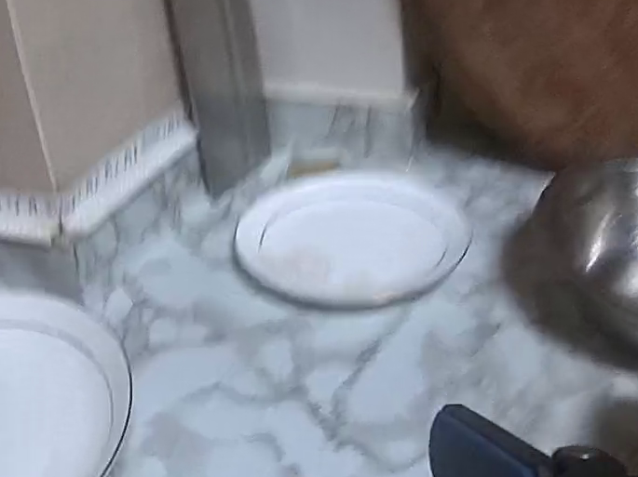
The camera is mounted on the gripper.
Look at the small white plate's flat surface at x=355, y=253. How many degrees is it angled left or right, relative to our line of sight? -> 0 degrees
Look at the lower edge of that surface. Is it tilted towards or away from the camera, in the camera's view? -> towards
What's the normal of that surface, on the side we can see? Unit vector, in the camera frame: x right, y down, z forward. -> (-0.03, -0.85, -0.53)
